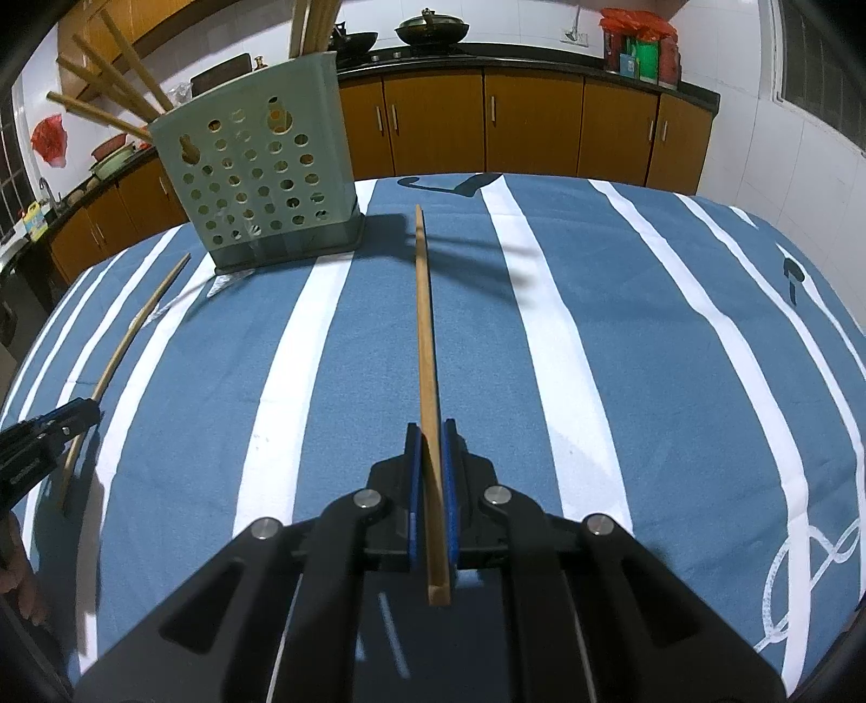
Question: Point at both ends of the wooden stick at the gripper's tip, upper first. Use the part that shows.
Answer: [419, 205] and [440, 605]

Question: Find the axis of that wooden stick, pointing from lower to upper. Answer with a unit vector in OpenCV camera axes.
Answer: [-0.05, -0.74, 0.67]

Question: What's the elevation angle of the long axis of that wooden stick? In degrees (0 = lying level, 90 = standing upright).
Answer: 2°

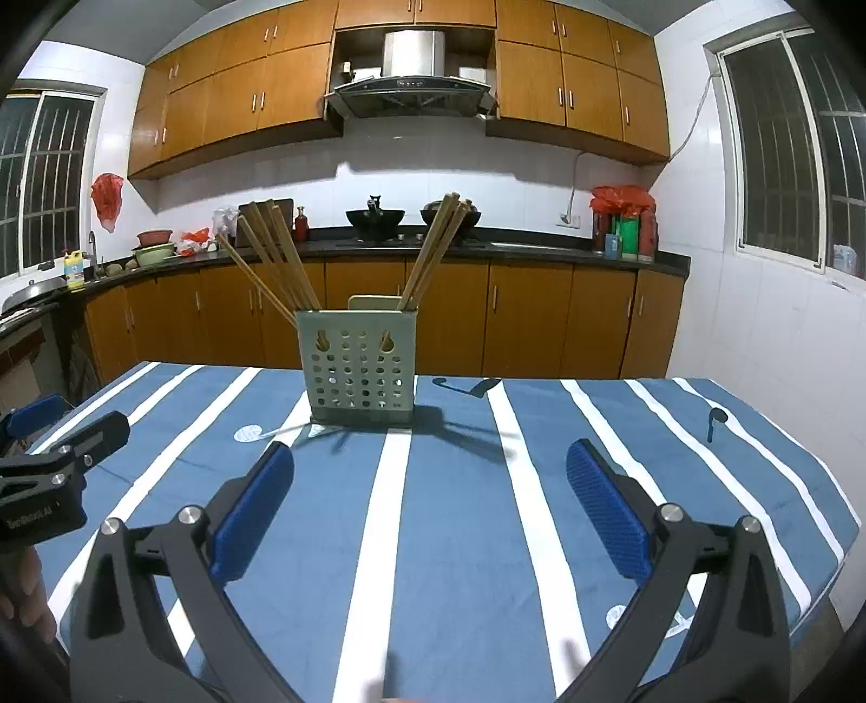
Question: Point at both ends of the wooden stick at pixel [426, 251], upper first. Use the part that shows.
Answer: [454, 192] and [400, 310]

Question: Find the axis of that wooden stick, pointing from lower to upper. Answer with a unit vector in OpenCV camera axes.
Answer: [0.38, -0.66, -0.65]

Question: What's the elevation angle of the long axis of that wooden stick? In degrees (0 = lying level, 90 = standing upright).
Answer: 60°

